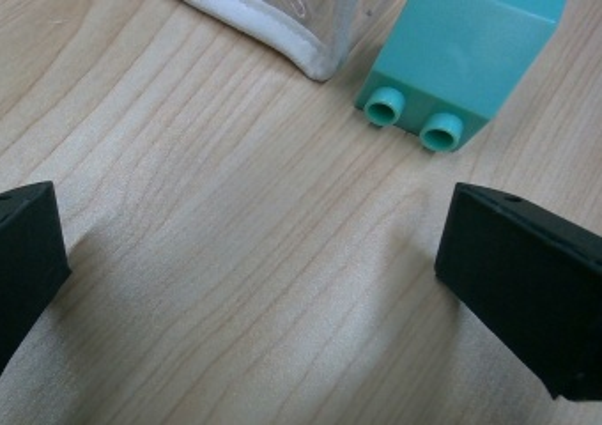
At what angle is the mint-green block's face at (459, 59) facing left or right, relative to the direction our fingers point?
Left by 20°.
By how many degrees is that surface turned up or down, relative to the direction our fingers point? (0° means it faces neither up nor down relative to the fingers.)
Down by 4°.
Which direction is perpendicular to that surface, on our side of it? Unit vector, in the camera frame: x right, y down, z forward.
x=-0.17, y=0.34, z=-0.92
